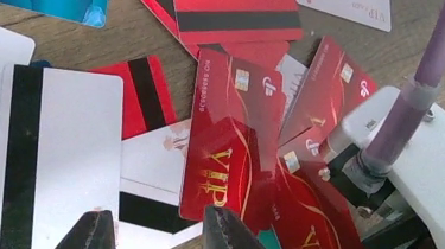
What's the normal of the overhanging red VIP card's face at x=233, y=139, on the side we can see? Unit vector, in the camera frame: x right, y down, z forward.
[0.57, -0.10, -0.82]
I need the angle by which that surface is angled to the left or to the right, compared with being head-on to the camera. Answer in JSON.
{"direction": "right", "degrees": 36}
